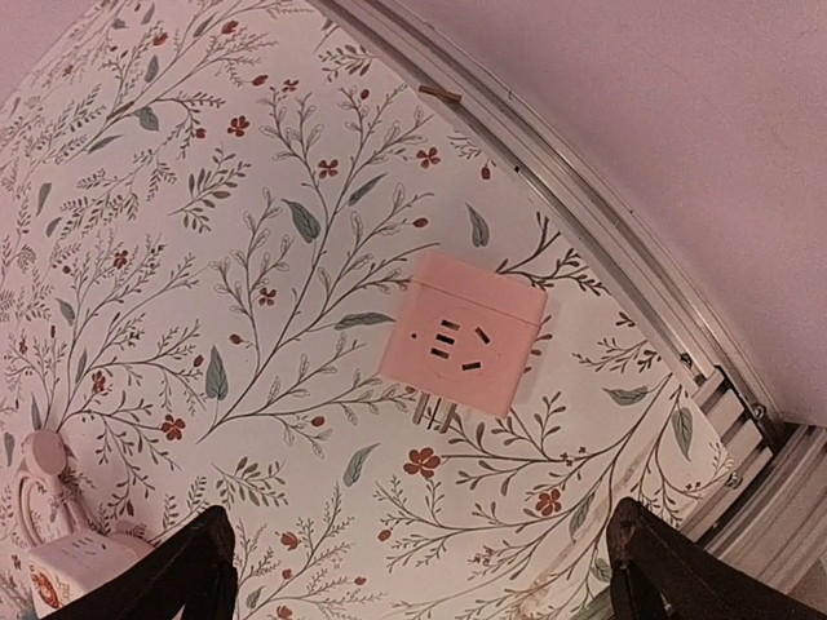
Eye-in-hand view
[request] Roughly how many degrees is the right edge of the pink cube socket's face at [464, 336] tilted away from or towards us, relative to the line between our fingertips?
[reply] 4° towards us
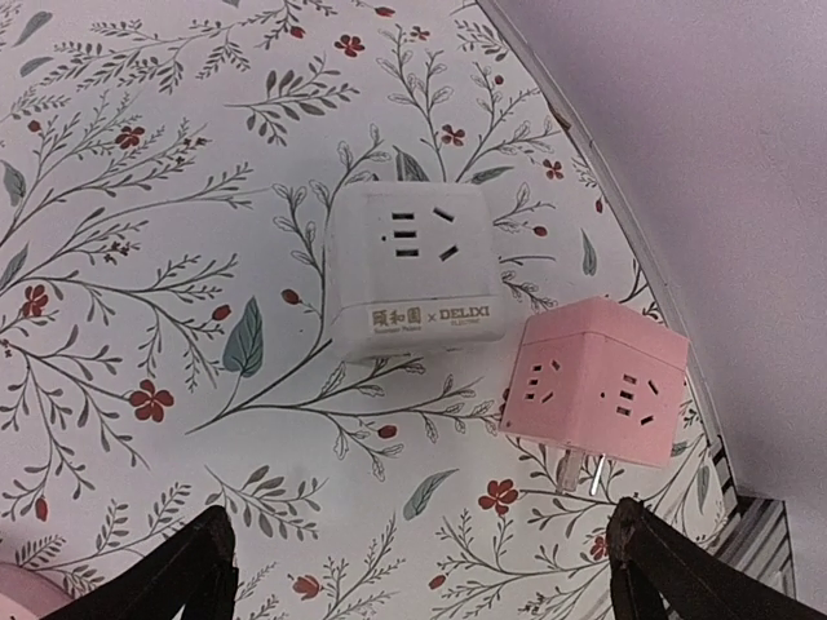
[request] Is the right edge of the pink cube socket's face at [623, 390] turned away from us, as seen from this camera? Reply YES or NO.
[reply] YES
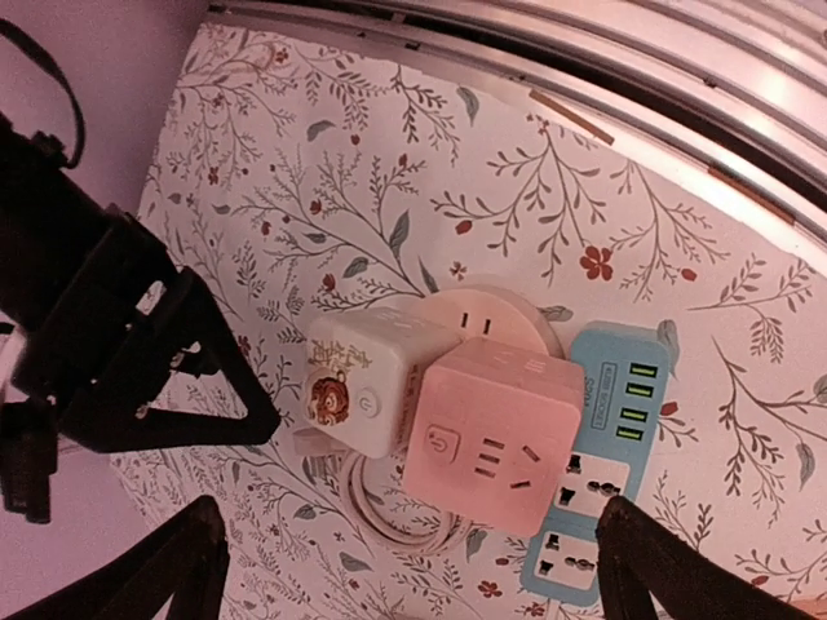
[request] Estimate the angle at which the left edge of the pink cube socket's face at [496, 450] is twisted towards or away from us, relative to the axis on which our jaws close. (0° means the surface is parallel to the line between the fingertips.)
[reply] 22° away from us
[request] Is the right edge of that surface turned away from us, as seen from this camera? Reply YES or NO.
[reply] NO
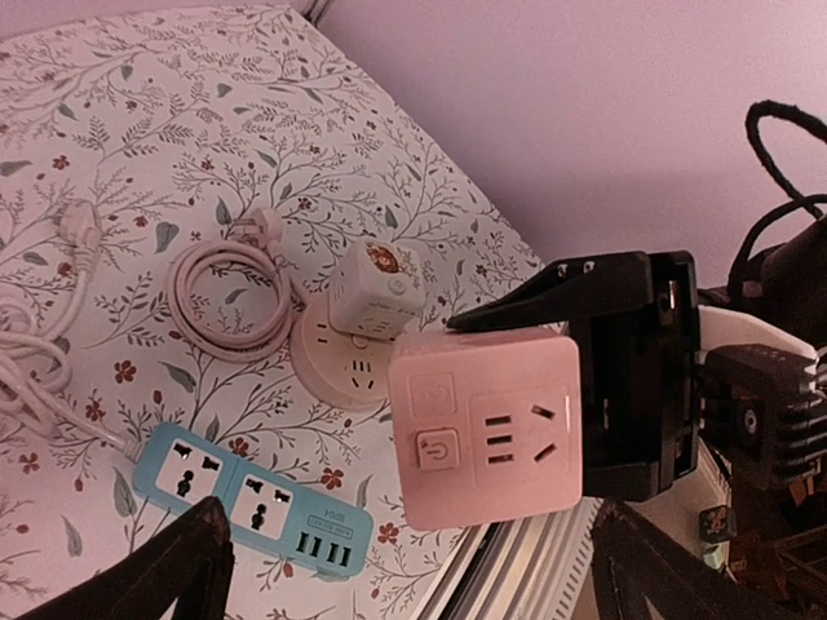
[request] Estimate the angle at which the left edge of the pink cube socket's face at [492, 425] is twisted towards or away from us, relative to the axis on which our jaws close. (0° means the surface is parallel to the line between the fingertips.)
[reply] 1° towards us
